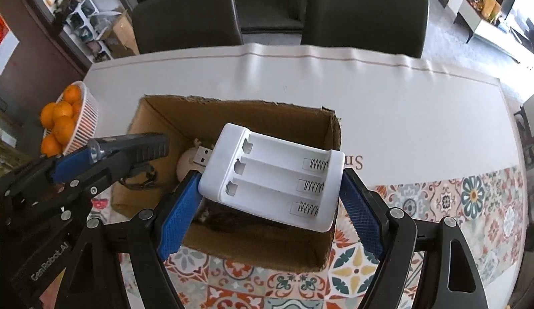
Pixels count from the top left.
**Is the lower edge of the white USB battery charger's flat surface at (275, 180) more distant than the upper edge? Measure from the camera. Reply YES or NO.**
NO

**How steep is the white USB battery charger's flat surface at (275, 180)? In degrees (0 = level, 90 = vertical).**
6°

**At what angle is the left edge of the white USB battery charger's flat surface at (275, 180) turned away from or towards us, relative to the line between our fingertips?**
Away by 1°

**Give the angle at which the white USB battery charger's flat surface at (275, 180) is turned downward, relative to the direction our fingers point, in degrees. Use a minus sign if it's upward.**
-46

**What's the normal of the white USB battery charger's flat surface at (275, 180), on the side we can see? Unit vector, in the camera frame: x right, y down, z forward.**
x=-0.03, y=-0.35, z=-0.94

